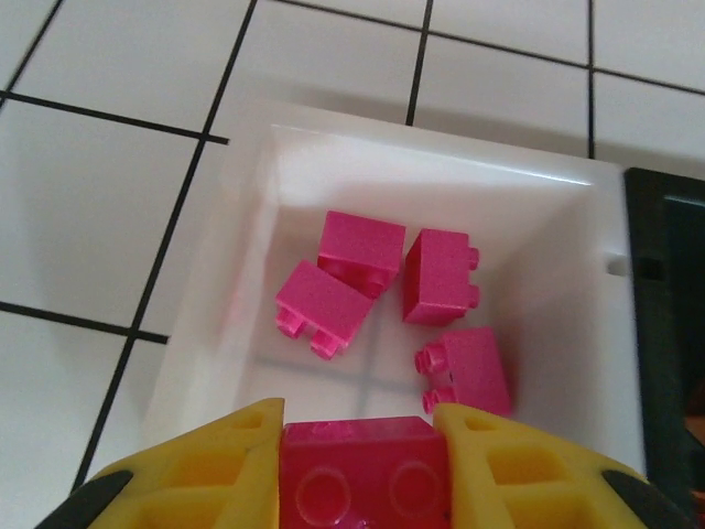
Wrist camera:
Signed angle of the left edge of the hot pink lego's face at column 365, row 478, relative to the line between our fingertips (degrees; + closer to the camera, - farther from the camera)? 5
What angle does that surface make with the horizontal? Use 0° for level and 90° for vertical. 11°.
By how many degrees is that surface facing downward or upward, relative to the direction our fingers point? Up by 35°.
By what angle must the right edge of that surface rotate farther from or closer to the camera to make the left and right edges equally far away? Turn it closer to the camera by 7°.
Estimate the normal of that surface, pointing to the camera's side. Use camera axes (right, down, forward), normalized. [0.09, -0.15, -0.98]
